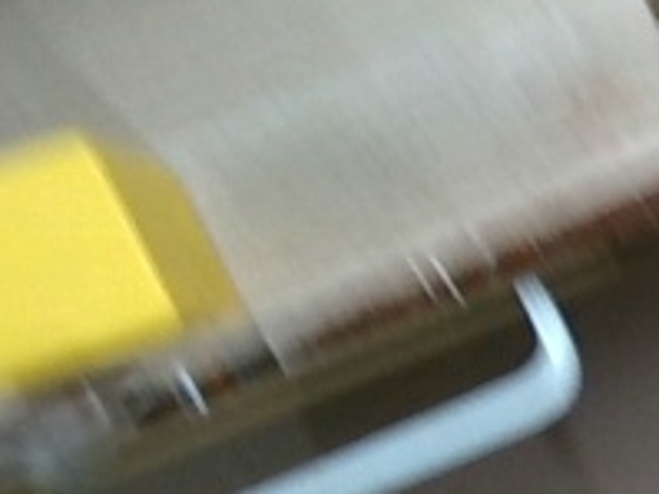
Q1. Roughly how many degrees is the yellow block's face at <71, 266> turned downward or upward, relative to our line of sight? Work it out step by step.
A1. Normal (right, down, forward): x=-0.31, y=-0.24, z=-0.92
Result: Upward by 14 deg

